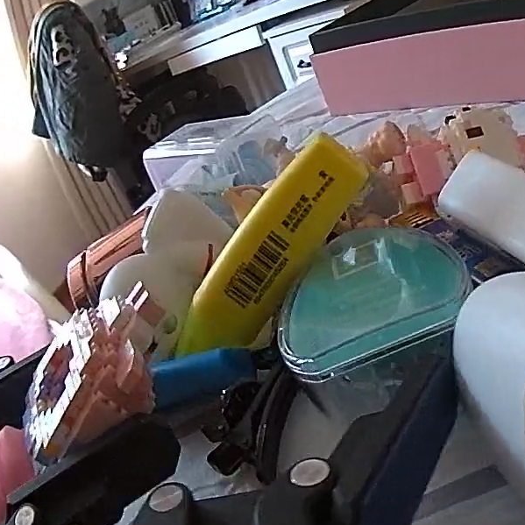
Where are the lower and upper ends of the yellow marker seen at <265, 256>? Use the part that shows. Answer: <190, 367> and <350, 150>
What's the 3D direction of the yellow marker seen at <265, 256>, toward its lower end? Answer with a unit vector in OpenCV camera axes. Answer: (-0.56, 0.69, 0.46)
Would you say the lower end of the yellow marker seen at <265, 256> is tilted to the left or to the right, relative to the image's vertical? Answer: To the left
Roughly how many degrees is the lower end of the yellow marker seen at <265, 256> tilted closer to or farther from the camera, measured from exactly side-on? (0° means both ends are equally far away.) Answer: 28 degrees farther from the camera
